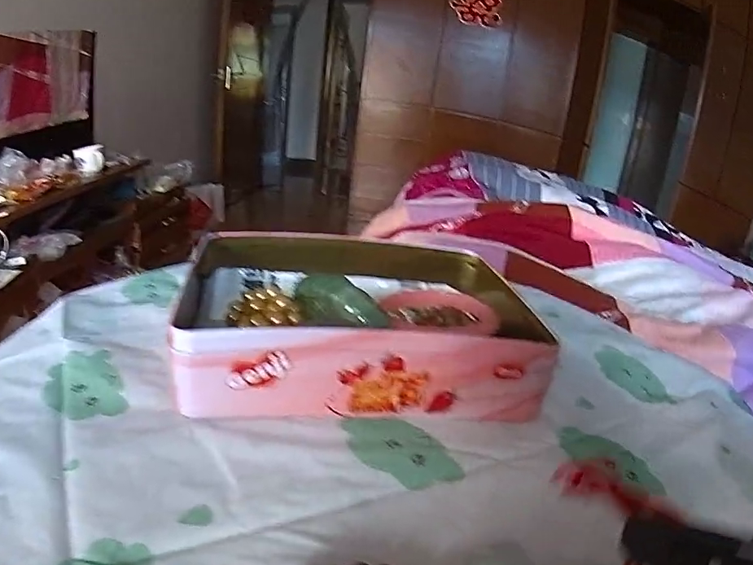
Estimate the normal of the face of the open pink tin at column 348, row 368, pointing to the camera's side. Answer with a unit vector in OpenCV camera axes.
[0.18, 0.34, -0.92]
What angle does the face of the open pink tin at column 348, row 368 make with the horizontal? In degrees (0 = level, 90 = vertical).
89°.
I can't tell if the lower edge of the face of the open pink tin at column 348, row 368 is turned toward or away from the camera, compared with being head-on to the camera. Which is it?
Away from the camera.
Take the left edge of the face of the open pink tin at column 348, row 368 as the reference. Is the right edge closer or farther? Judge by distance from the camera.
Farther.
